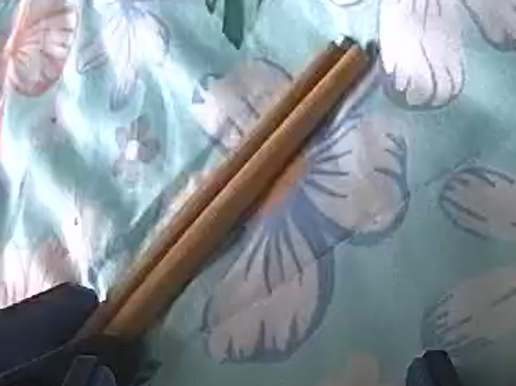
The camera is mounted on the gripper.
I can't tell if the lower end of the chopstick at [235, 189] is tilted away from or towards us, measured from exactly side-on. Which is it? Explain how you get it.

Ends: lower [111, 339]; upper [361, 39]
Axis, upper to lower (right, down, forward): [-0.61, 0.72, 0.32]
Result: Away from us

